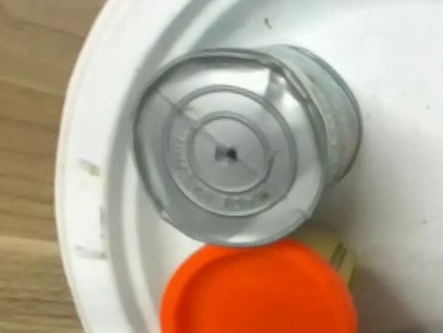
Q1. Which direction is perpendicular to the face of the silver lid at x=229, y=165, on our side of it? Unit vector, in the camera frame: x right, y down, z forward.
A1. (-0.28, 0.15, -0.95)

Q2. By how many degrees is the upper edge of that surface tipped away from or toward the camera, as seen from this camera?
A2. Toward by 9 degrees

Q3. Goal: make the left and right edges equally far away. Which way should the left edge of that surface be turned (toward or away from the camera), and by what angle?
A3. Turn it toward the camera by 16 degrees

